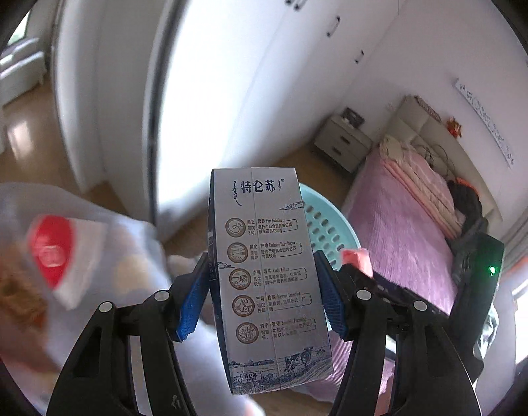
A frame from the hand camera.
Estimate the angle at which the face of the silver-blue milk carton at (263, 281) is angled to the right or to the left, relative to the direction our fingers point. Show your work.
Normal (right, down, forward): x=0.18, y=-0.38, z=-0.91
Fingers: x=-0.01, y=-0.28, z=0.96
Result: right by 12°
